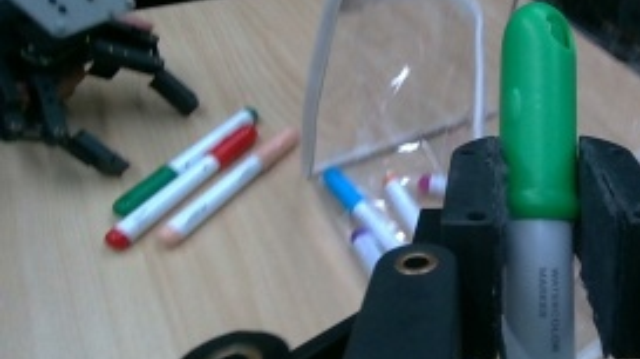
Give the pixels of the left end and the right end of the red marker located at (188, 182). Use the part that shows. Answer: (109, 244) and (256, 128)
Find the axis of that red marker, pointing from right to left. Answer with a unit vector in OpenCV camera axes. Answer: [-0.58, 0.62, -0.53]
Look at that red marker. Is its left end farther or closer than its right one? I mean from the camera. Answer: Closer.
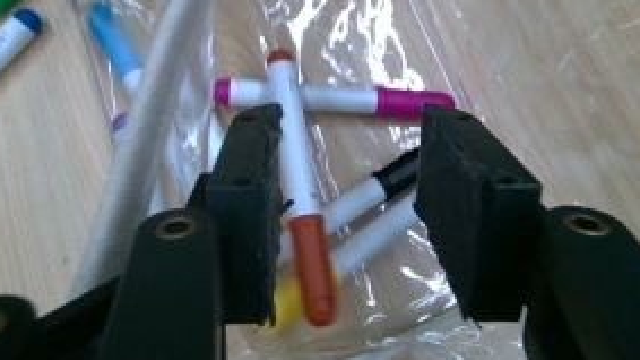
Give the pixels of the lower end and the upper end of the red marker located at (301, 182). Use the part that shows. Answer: (322, 325) and (282, 49)
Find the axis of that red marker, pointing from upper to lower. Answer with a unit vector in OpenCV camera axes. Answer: [0.15, 0.95, -0.28]
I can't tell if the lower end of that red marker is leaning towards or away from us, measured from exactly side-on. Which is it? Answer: Towards us.
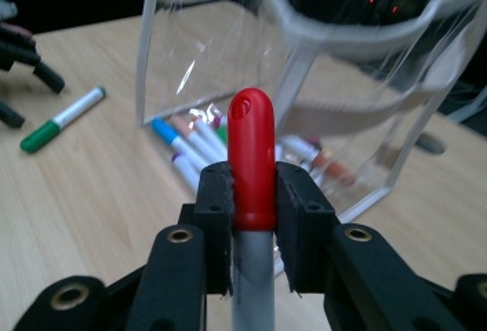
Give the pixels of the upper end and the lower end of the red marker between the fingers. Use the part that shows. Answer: (248, 88) and (255, 231)
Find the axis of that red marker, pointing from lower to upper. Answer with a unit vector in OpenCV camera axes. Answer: [-0.05, -0.99, 0.12]
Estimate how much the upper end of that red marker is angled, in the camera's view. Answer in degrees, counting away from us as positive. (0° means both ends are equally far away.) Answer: 8
